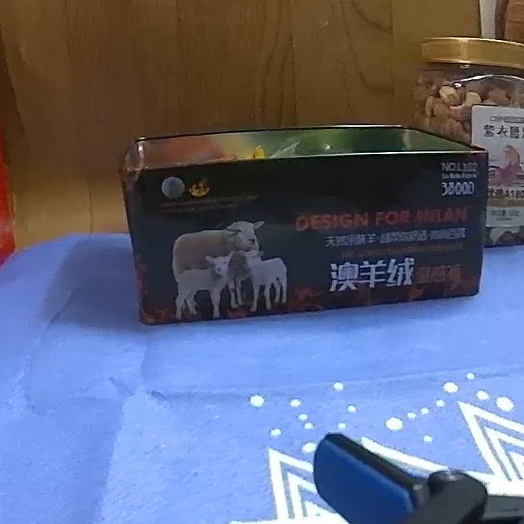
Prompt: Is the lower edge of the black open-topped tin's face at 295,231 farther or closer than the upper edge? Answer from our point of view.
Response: Farther

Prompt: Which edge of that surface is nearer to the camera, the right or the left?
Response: Left

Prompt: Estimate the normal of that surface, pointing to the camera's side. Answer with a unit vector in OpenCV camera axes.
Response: (0.17, 0.33, -0.93)

